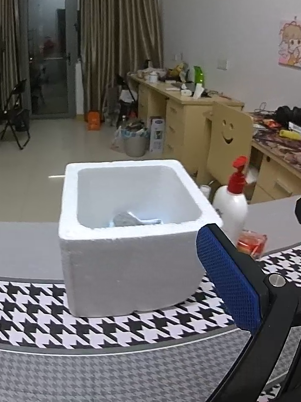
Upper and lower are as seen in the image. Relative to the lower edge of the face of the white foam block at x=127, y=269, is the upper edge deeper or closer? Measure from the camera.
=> Closer
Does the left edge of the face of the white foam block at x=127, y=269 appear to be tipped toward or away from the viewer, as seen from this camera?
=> Toward
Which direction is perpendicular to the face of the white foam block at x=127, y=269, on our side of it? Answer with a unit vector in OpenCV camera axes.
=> x=0.25, y=0.57, z=-0.78
